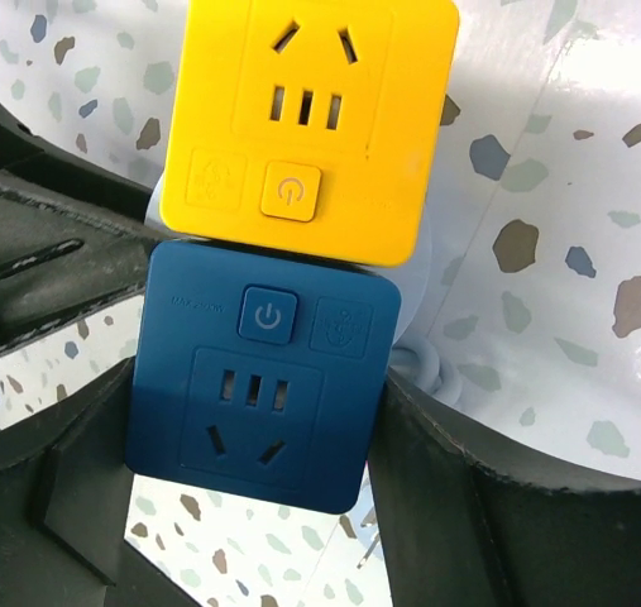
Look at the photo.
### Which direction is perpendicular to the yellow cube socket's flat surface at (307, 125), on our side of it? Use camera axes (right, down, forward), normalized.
[0.04, 0.14, -0.99]

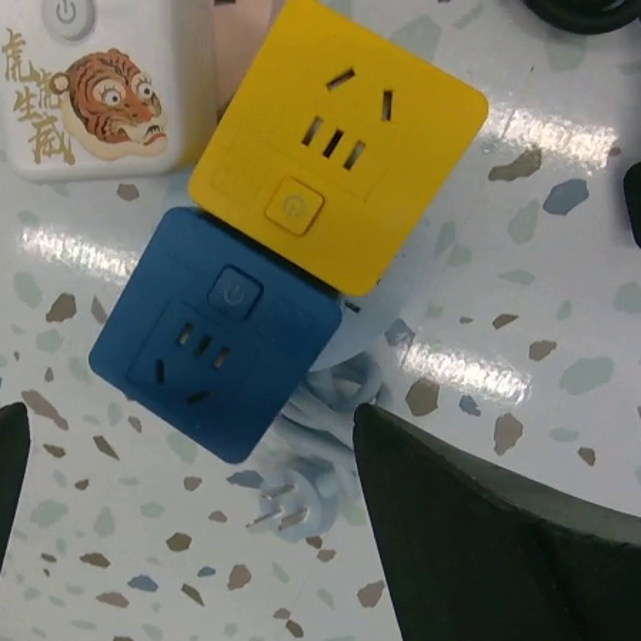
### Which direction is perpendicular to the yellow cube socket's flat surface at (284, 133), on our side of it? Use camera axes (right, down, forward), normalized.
[-0.01, 0.14, -0.99]

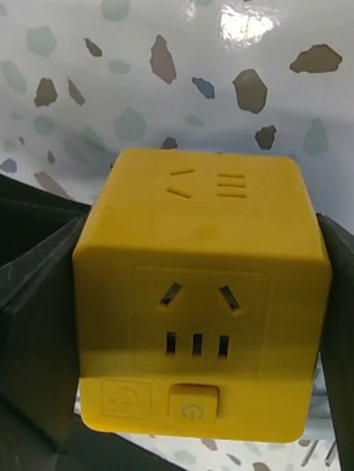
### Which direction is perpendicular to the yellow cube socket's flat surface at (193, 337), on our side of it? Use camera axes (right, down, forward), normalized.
[-0.06, 0.47, -0.88]

